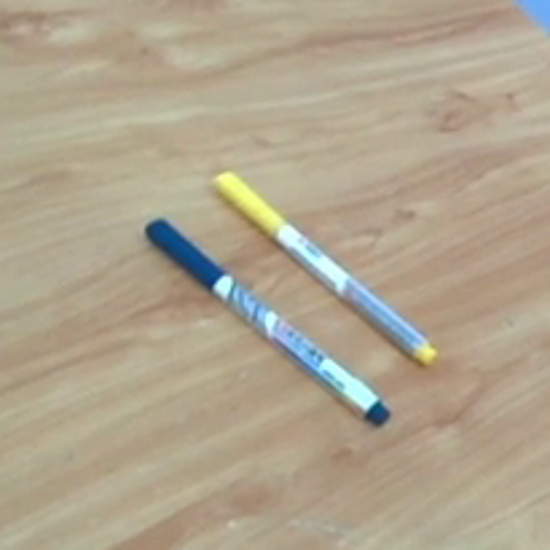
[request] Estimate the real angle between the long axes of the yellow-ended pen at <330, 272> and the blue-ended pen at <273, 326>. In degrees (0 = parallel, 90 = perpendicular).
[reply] 2 degrees
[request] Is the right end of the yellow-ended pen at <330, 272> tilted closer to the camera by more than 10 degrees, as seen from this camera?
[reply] Yes
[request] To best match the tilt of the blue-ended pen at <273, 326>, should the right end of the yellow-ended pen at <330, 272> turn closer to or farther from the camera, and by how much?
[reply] Turn it farther from the camera by 1 degree
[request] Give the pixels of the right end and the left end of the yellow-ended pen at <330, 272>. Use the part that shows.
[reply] <433, 360> and <217, 176>
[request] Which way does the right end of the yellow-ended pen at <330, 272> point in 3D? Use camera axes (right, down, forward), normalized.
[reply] [0.69, 0.60, -0.41]
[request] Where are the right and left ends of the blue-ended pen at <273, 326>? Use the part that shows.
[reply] <388, 419> and <147, 225>
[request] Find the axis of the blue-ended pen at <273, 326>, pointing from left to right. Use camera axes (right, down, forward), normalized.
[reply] [0.71, 0.58, -0.40]
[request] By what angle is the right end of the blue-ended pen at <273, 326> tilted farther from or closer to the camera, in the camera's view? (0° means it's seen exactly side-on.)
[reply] Closer by 22 degrees
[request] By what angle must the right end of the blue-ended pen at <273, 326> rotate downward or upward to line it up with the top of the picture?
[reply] Turn it up by 39 degrees
